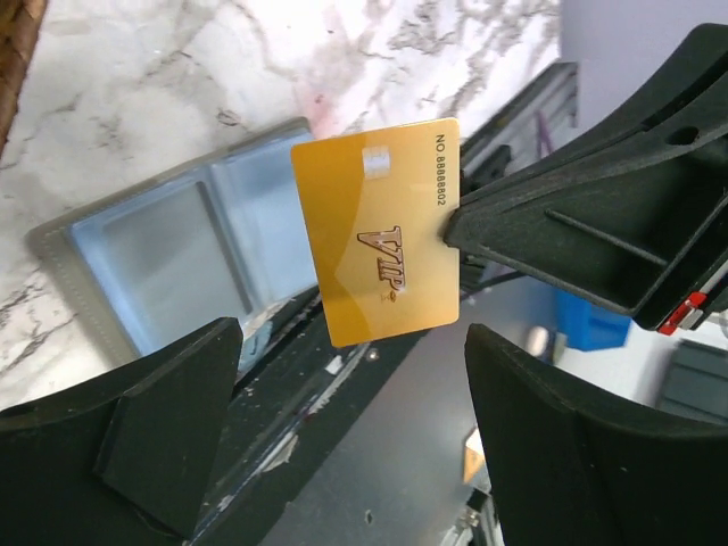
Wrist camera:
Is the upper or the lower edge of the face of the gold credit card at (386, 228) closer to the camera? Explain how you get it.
Normal (right, down, forward): x=0.14, y=0.53, z=-0.84
Result: Upper.
